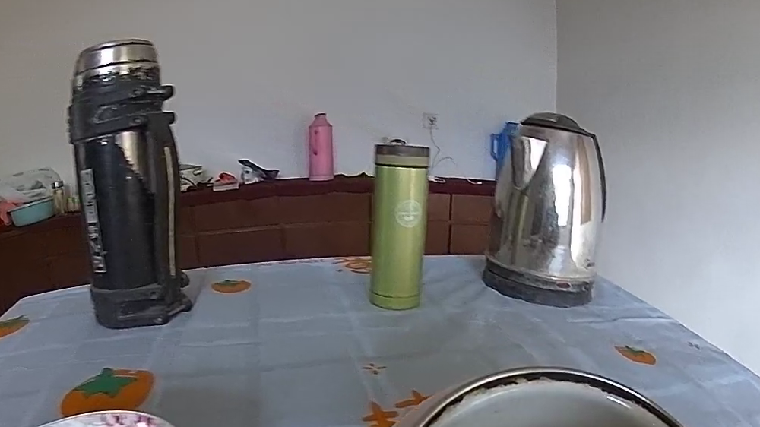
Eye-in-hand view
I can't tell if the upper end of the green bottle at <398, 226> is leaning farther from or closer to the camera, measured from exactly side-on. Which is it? closer to the camera
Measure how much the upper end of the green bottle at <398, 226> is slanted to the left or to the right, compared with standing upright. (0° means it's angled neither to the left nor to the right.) to the right by 2°
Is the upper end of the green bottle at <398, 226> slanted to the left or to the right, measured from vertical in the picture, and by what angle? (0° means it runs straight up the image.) to the right by 4°
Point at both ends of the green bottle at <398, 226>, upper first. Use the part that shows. <403, 143> and <392, 309>
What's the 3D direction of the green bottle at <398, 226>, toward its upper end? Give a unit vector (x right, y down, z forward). (0.06, -0.99, -0.11)
